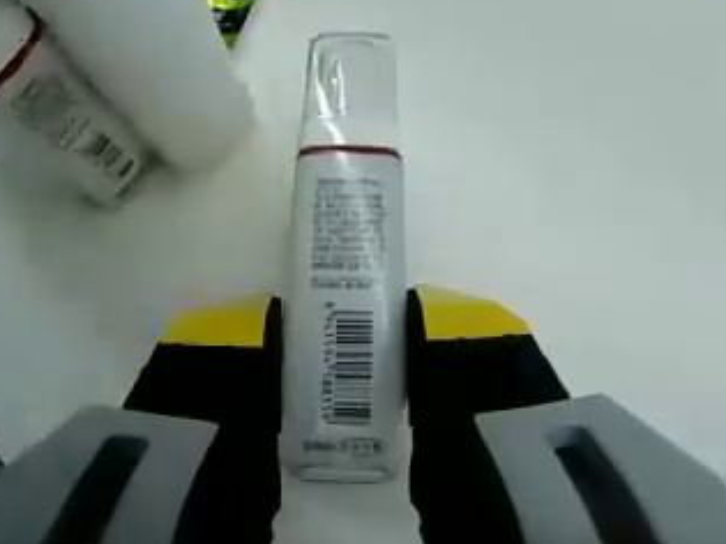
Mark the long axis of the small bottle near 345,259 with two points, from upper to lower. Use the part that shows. 350,34 and 339,480
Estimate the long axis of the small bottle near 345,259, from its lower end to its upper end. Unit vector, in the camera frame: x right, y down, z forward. (0.01, -0.98, 0.18)
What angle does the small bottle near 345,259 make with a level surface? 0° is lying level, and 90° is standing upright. 0 degrees.
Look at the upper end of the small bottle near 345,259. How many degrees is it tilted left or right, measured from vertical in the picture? 1 degree right.
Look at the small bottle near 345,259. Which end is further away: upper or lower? The upper end.
